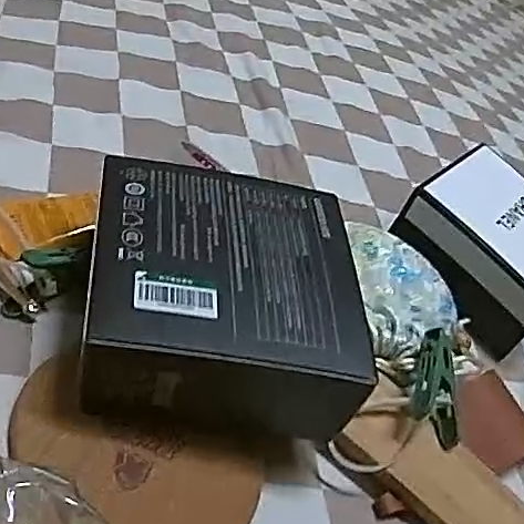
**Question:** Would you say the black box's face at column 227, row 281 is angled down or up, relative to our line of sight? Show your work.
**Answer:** Normal (right, down, forward): x=0.28, y=-0.69, z=-0.67
Result: up

